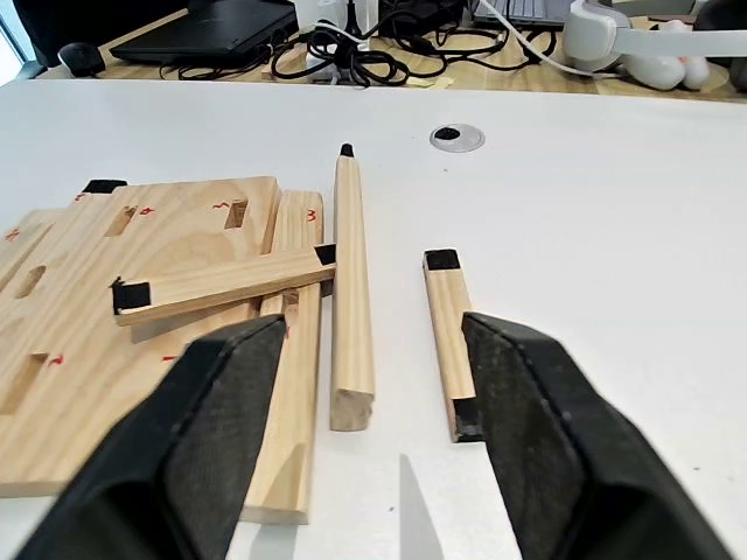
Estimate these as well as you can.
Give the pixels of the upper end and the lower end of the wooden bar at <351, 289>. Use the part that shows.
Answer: <346, 145> and <355, 430>
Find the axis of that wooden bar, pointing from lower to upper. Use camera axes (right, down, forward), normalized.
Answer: [-0.06, -0.72, 0.69]
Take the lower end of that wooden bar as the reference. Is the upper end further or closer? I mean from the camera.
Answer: further
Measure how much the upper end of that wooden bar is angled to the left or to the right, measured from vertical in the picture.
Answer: 2° left
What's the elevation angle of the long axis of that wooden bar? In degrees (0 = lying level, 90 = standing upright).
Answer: 1°
